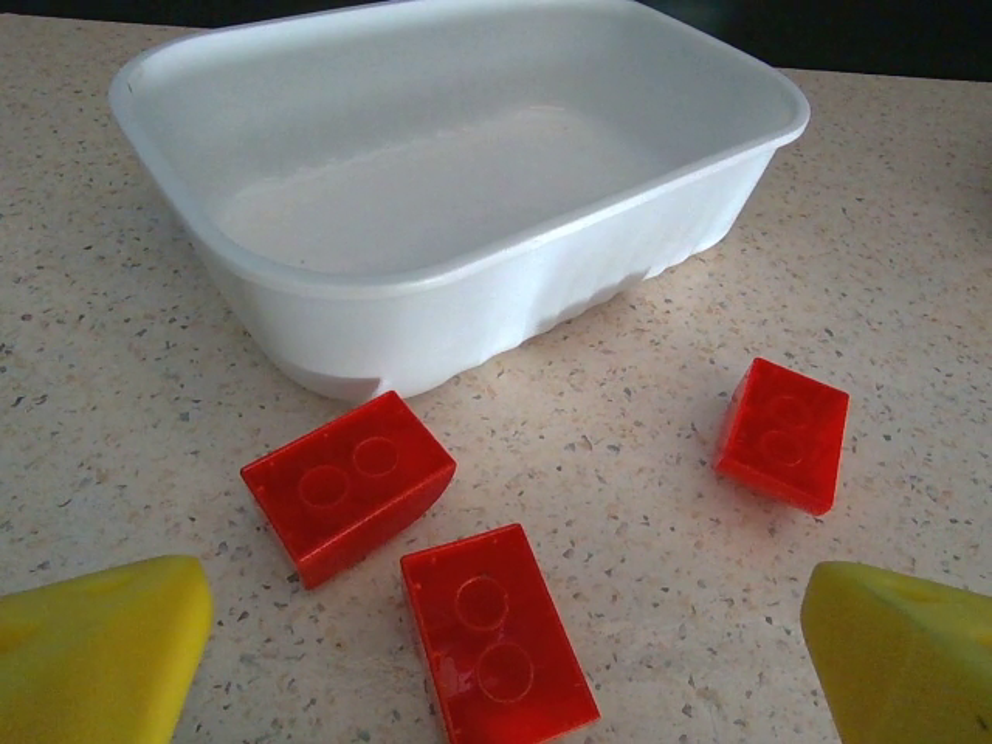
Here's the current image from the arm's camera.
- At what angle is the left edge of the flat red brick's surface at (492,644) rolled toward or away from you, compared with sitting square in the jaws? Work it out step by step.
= Normal (right, down, forward): (0.08, -0.65, -0.76)
Line between the fingertips: (1.00, 0.00, -0.02)
Result: Toward by 5°
